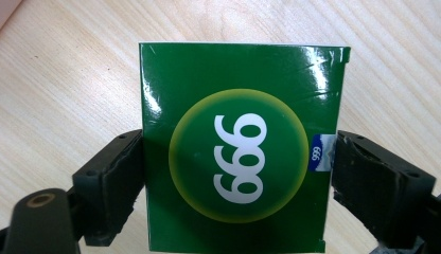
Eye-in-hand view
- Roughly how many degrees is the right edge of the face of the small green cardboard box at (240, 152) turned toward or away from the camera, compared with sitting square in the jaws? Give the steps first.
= Normal (right, down, forward): (-0.02, 0.21, -0.98)
Line between the fingertips: (1.00, 0.01, 0.03)
Result: 3° toward
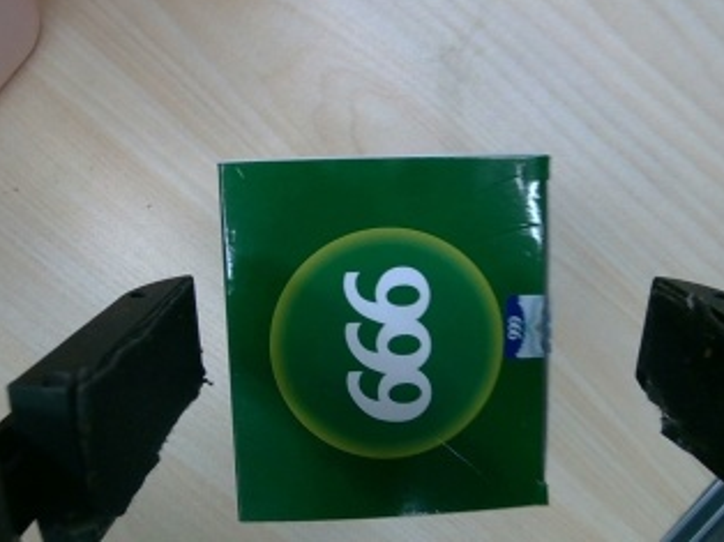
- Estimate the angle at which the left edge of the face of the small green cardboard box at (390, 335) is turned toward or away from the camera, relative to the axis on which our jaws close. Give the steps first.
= Normal (right, down, forward): (0.03, 0.10, -0.99)
Line between the fingertips: (1.00, 0.01, -0.02)
Result: 3° toward
